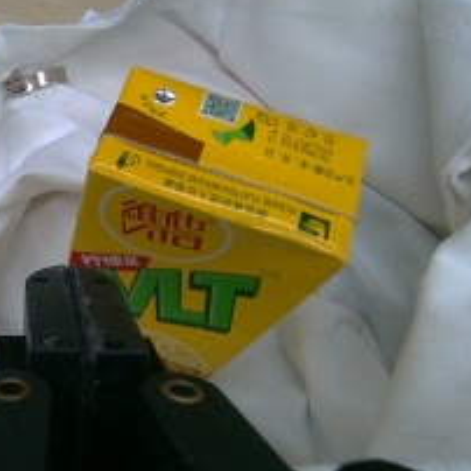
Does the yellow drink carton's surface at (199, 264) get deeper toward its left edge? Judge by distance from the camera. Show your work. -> Normal (right, down, forward): (-0.14, 0.74, -0.66)
Result: Yes.
